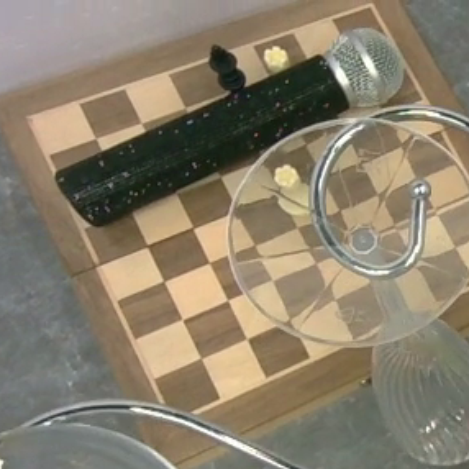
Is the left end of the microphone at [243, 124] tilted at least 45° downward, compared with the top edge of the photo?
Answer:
no
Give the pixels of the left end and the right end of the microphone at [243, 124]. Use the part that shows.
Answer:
[72, 206] and [397, 49]
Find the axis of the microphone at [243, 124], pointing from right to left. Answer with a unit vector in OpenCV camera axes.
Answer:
(-0.85, 0.50, 0.14)
